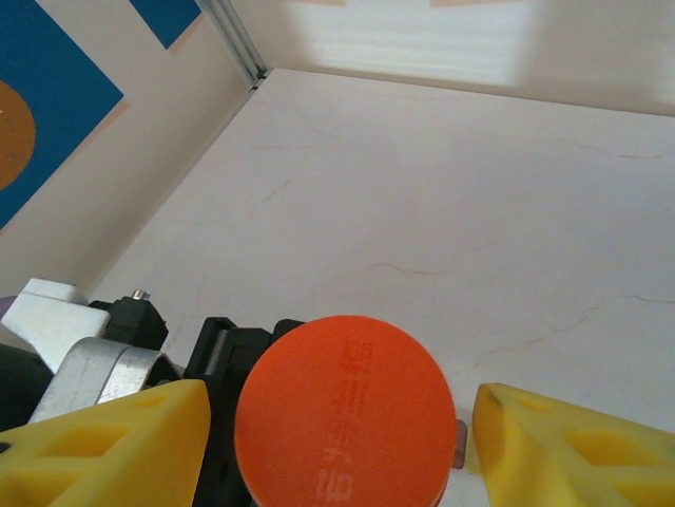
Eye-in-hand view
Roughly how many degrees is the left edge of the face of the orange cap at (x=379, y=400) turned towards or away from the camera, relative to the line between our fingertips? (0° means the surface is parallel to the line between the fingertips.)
8 degrees away from the camera

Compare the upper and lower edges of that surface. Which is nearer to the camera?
The lower edge

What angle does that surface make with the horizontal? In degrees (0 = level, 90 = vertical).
12 degrees

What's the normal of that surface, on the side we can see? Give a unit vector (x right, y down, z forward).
x=-0.13, y=-0.46, z=-0.88

